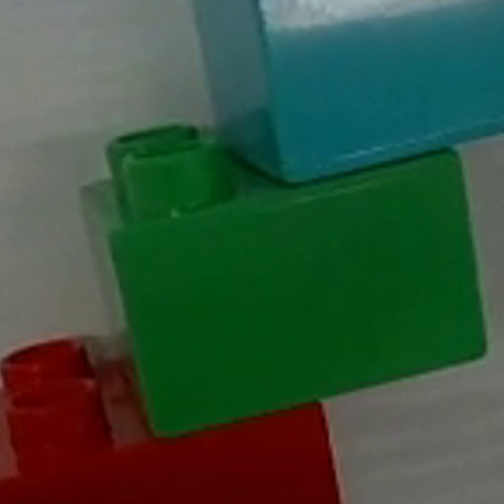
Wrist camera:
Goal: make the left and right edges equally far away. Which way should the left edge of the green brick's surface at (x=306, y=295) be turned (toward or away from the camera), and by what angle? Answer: Turn it 9° away from the camera.
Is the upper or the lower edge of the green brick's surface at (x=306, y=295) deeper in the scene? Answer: Lower.
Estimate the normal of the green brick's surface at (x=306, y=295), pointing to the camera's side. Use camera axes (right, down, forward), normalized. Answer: x=0.11, y=0.14, z=-0.98
